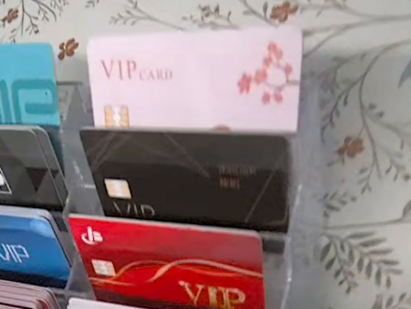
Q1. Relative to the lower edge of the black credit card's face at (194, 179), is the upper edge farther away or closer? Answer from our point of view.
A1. closer

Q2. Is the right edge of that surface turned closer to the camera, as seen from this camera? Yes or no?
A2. yes

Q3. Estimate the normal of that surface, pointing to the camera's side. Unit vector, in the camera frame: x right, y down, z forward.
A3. [-0.30, 0.59, -0.75]

